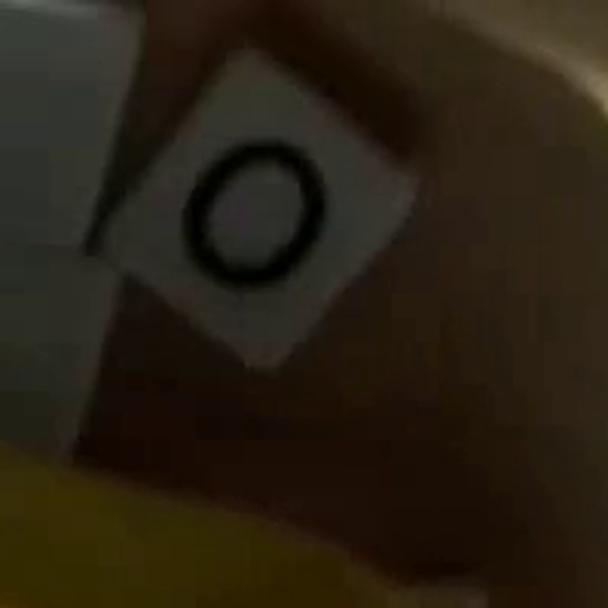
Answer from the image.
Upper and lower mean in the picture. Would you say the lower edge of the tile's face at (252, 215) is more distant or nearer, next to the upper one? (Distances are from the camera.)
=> More distant
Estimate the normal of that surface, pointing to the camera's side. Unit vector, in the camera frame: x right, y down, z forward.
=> x=-0.01, y=0.34, z=-0.94
